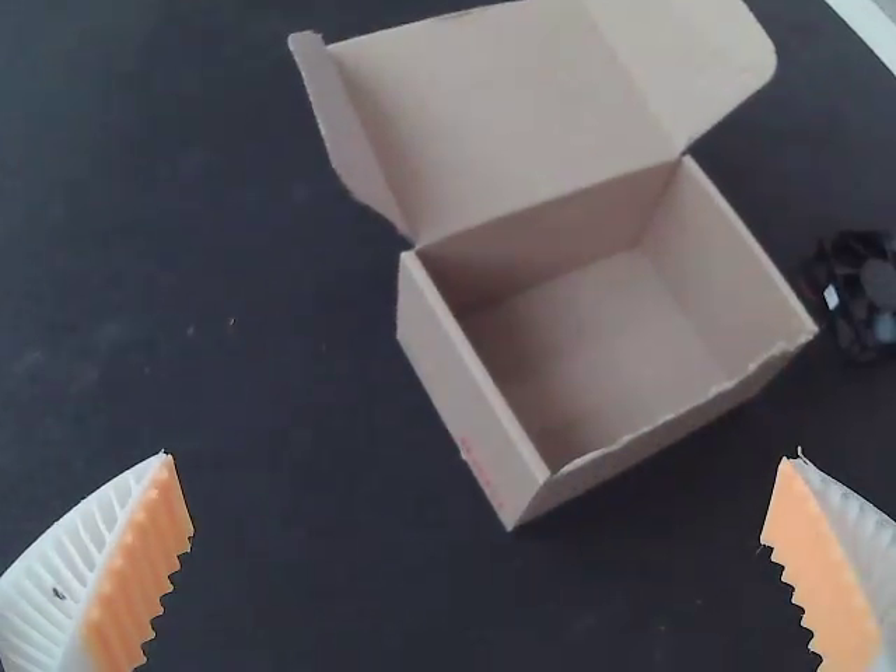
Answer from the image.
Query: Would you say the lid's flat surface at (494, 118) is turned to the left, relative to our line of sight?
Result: no
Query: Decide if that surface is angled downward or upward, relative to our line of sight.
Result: upward
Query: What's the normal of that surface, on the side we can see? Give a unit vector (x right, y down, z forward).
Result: x=0.22, y=-0.29, z=-0.93
